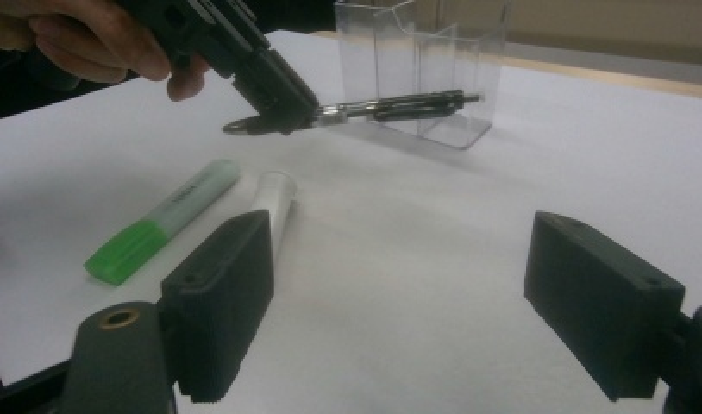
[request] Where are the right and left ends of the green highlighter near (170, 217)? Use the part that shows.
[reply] (234, 163) and (96, 279)
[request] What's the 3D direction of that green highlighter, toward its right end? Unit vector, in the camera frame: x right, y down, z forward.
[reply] [0.41, -0.60, 0.69]
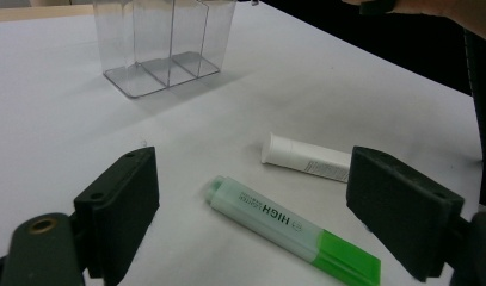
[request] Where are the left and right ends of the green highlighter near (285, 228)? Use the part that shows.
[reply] (209, 185) and (379, 282)
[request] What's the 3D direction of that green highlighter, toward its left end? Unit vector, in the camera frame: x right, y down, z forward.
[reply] [-0.87, -0.45, 0.18]
